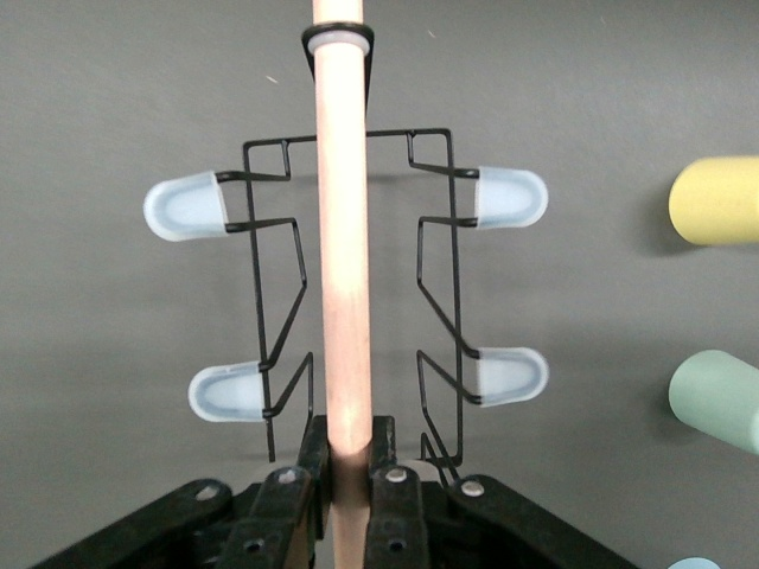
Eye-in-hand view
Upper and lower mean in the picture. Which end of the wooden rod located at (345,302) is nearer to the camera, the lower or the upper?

Upper.

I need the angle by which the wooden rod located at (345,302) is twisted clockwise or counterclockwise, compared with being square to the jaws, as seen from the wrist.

0°.

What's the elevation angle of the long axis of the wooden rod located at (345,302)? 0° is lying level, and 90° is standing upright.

1°.

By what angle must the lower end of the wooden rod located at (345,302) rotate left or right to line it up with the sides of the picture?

Turn it 2° left.

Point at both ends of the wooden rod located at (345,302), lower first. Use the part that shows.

(353,568) and (338,43)

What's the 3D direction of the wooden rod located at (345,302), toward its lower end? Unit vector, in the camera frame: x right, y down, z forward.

(0.02, 0.99, 0.12)

